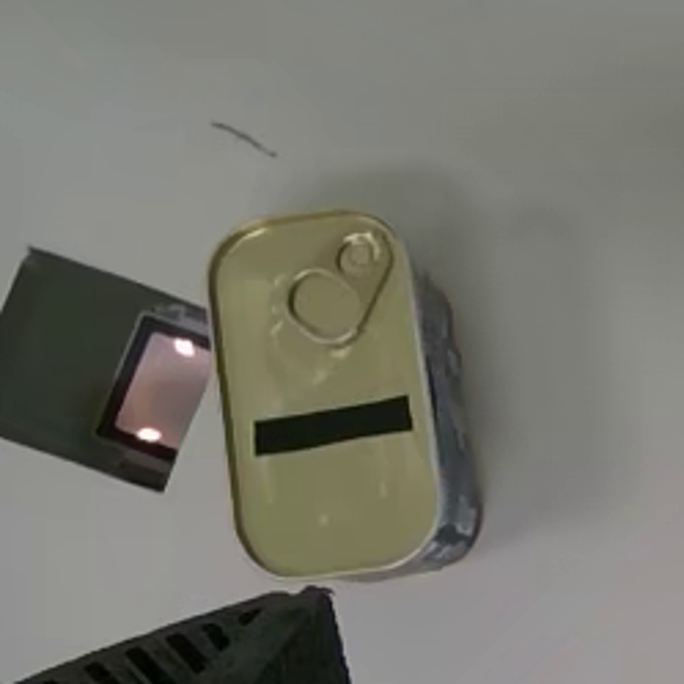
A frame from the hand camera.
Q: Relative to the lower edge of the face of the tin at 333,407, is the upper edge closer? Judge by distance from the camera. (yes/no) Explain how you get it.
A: Normal (right, down, forward): x=-0.36, y=-0.26, z=-0.89
Result: no
